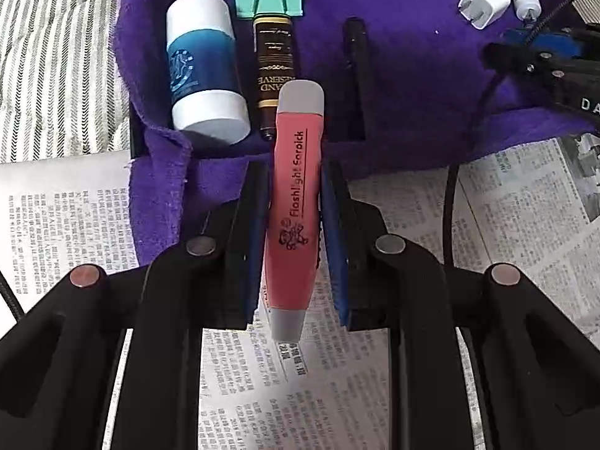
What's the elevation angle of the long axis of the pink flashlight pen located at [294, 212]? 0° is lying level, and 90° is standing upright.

7°

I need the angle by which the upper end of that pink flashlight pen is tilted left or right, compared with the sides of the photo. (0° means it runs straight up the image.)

right by 4°

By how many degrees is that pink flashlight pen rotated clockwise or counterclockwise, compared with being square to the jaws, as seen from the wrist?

clockwise by 5°

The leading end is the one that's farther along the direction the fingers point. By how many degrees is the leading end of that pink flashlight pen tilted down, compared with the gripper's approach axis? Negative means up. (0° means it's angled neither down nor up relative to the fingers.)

-48

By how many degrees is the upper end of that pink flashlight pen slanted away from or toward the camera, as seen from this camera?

away by 7°

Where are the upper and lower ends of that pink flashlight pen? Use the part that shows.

[303, 79] and [285, 343]

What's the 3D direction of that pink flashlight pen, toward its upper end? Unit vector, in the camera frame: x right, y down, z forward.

(0.06, -1.00, 0.07)

